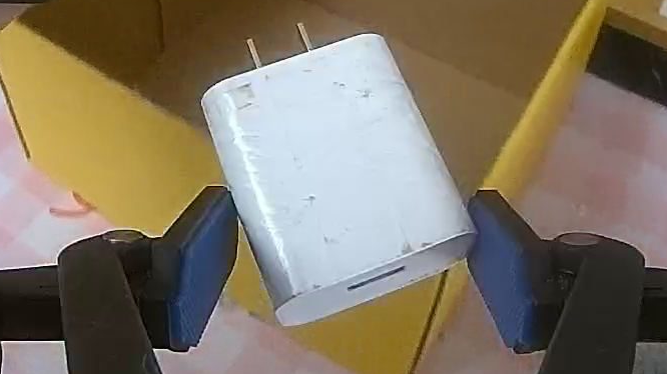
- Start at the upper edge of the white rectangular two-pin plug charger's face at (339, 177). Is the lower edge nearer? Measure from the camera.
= yes
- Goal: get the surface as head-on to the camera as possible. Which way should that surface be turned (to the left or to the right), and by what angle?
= turn it 2 degrees right
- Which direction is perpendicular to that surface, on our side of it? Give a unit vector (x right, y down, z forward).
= (-0.03, -0.35, -0.94)
